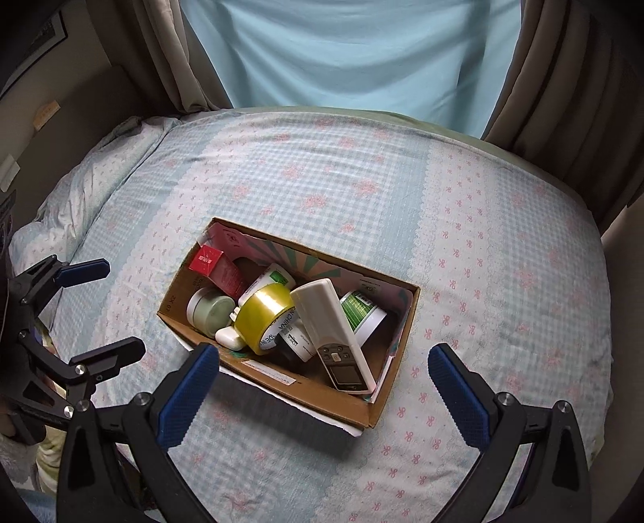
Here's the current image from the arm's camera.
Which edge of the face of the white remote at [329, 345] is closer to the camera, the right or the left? Right.
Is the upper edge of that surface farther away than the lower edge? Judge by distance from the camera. No.
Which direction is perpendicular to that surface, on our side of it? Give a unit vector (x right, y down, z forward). x=-0.53, y=0.28, z=-0.80
